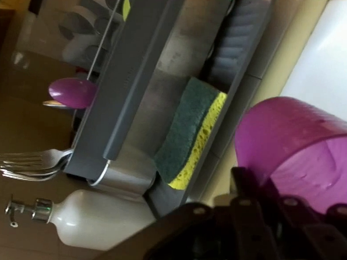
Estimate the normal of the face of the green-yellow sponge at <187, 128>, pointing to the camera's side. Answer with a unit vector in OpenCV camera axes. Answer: (-0.83, -0.33, -0.45)
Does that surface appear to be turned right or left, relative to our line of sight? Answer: left
